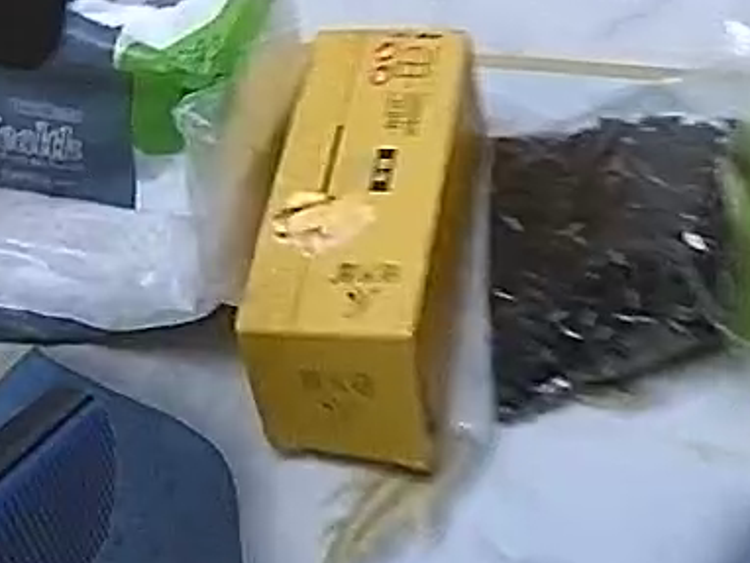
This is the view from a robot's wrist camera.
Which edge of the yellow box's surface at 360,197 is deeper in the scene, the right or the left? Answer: left
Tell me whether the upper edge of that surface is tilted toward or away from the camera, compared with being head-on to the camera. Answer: away
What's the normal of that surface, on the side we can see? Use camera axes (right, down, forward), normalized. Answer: (-0.20, -0.57, -0.80)
